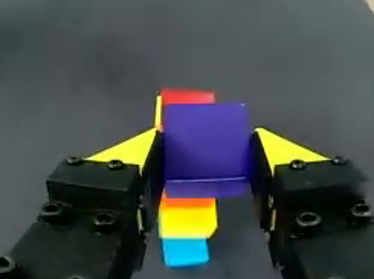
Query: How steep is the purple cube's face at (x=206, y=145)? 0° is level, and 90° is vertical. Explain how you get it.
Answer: Normal (right, down, forward): [-0.05, -0.28, -0.96]
Up: [0.07, -0.47, -0.88]
Result: 14°
